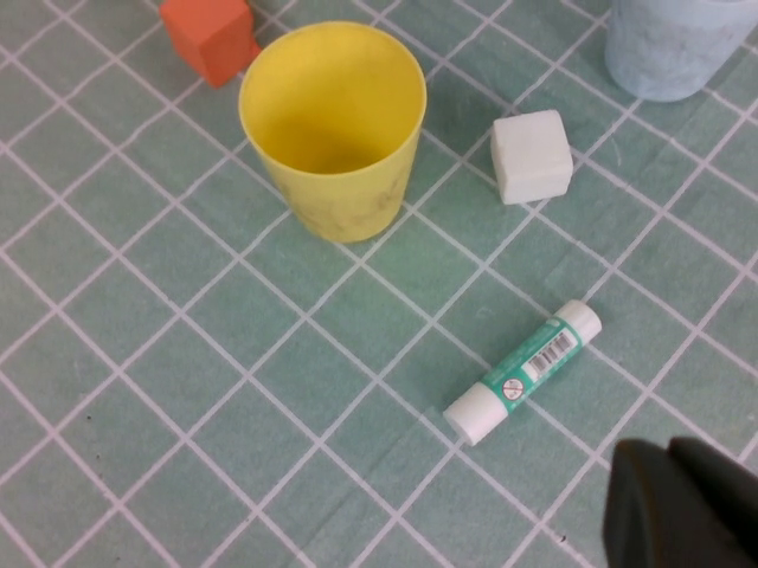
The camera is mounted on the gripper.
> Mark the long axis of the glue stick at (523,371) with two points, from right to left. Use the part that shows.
(592,310) and (457,432)
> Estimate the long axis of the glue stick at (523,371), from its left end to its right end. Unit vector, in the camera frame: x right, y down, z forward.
(0.75, -0.61, 0.24)
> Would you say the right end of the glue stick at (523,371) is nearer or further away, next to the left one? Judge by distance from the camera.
Further away
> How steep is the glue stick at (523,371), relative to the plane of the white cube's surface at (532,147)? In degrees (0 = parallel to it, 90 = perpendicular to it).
3 degrees
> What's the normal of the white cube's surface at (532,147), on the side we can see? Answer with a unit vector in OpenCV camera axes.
(-0.04, -0.34, -0.94)
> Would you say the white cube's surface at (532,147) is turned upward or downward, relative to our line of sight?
Up
